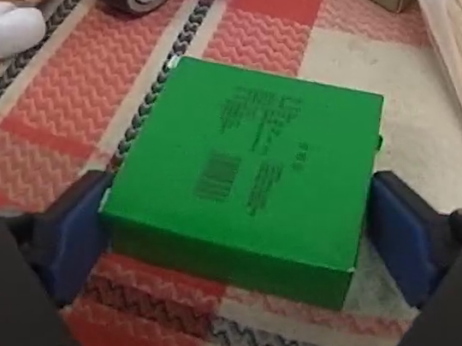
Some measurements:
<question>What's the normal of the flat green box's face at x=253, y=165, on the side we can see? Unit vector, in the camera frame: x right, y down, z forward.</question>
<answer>[-0.01, -0.59, -0.81]</answer>
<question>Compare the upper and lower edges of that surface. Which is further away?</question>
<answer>The upper edge.</answer>
